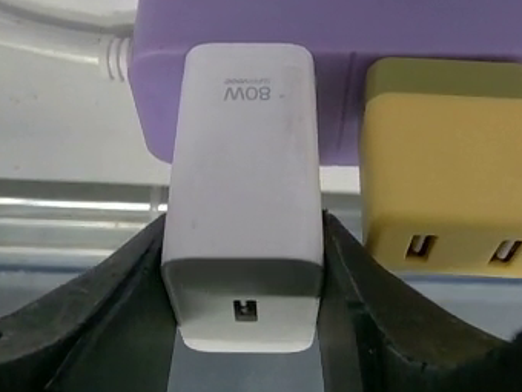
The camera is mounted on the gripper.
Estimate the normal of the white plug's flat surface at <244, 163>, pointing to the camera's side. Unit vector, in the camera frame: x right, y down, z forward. x=-0.02, y=-0.46, z=-0.89
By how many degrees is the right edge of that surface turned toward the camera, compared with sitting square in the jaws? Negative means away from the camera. 0
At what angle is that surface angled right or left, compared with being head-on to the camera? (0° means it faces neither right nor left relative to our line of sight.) 3 degrees left
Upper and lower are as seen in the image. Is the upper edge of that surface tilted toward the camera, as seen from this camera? no
